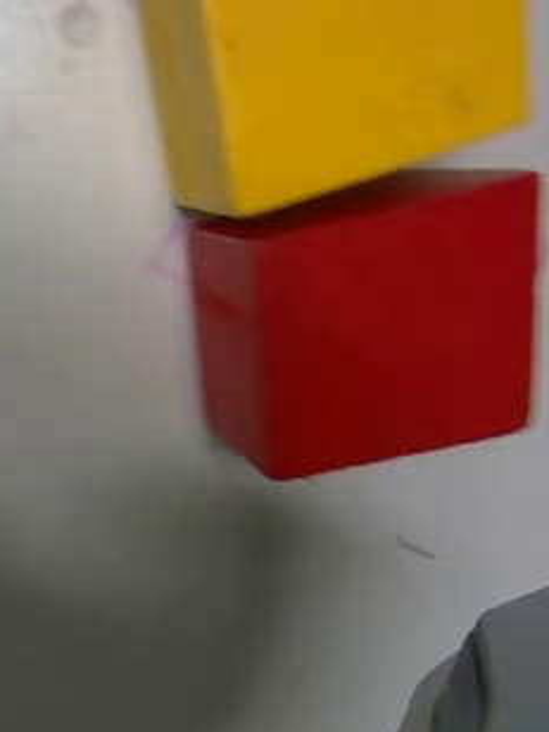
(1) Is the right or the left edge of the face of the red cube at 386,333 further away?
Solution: The right edge
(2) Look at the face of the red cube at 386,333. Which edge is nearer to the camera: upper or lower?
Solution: The upper edge
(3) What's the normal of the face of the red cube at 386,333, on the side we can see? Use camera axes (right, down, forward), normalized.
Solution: (0.33, 0.23, -0.92)
